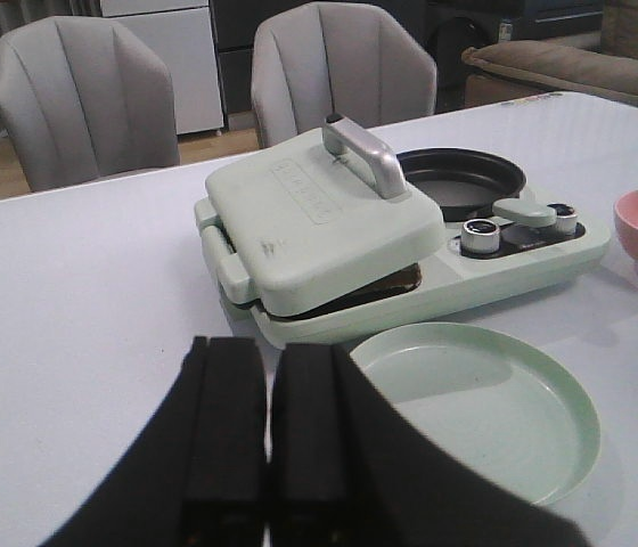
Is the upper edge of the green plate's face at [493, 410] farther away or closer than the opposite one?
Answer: farther away
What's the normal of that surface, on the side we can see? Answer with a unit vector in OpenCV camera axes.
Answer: (-0.06, -0.83, -0.55)
